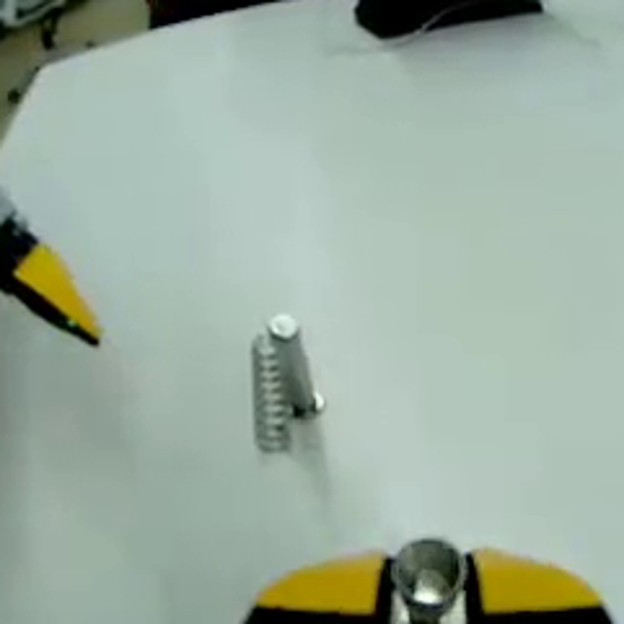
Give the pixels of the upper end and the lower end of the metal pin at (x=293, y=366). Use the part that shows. (x=280, y=314) and (x=308, y=417)
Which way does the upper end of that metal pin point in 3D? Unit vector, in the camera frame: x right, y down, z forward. [-0.12, -0.65, -0.75]
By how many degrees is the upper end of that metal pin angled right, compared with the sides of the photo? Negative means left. -15
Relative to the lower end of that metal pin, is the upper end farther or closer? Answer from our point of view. closer
